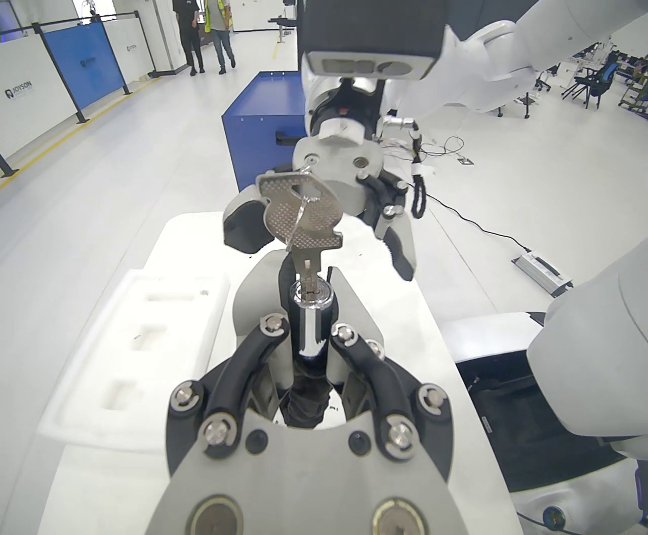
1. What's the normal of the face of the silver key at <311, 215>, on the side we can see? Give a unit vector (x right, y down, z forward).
x=0.04, y=0.22, z=-0.98
